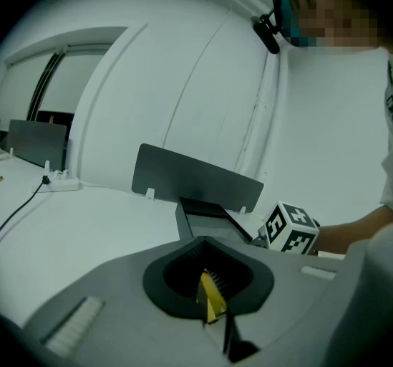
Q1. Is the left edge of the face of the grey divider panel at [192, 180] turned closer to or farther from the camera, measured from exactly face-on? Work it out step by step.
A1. Normal (right, down, forward): (0.25, 0.30, -0.92)
Result: Closer to the camera.

